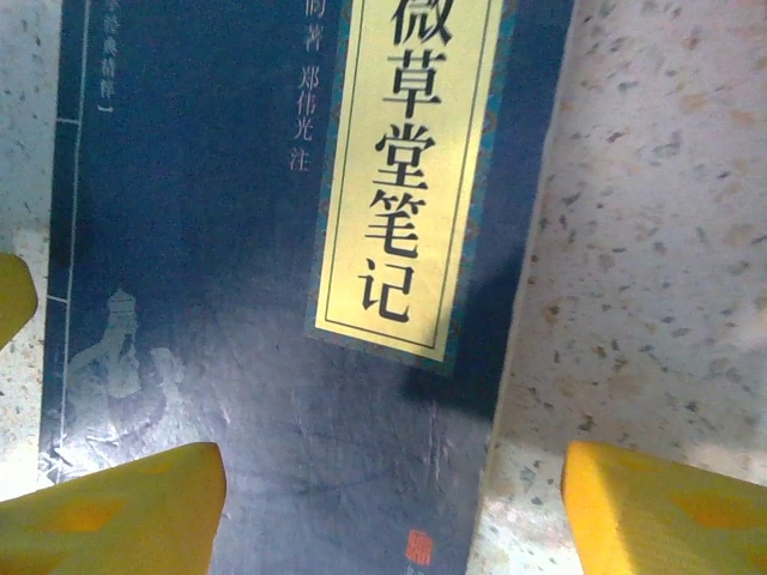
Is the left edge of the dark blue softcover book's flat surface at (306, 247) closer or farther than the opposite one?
Farther.

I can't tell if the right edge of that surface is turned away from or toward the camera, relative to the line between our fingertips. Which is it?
Toward.

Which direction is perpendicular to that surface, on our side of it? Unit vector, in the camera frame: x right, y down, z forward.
x=-0.35, y=0.12, z=-0.93

